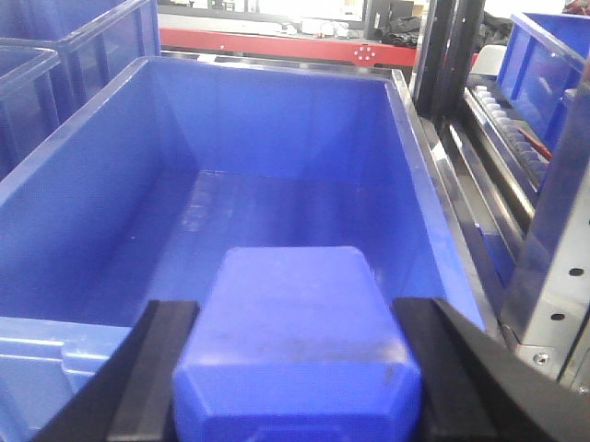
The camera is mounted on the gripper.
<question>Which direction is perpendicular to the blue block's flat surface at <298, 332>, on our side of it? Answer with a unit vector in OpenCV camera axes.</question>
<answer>x=0.00, y=-0.94, z=-0.35</answer>
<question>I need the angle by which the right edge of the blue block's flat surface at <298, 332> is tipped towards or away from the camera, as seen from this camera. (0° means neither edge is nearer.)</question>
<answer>1° away</answer>
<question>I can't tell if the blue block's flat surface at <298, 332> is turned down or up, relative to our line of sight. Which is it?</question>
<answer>up</answer>
